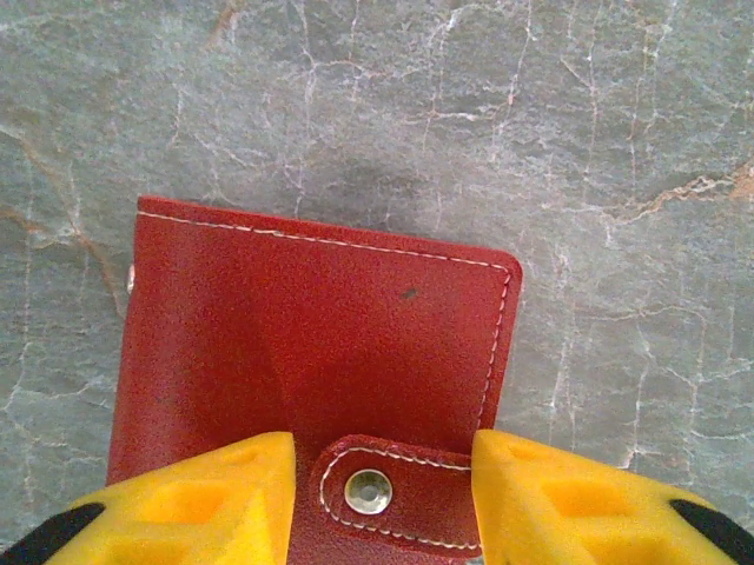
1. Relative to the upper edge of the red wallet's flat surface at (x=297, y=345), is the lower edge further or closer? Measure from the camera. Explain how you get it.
Normal (right, down, forward): (0.06, 0.14, -0.99)
Result: further
